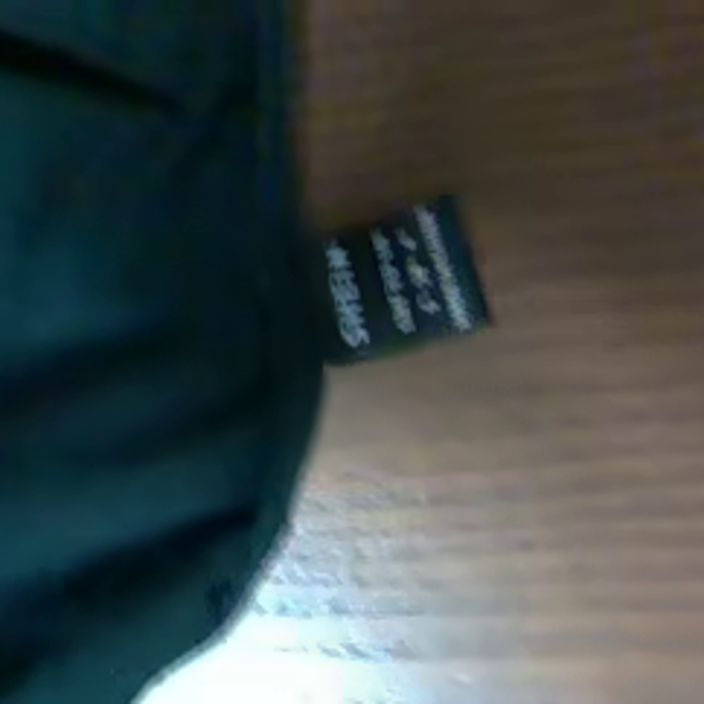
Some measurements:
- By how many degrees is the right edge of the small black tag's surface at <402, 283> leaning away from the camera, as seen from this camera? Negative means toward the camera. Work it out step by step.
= Normal (right, down, forward): x=0.05, y=0.03, z=-1.00
Result: 5
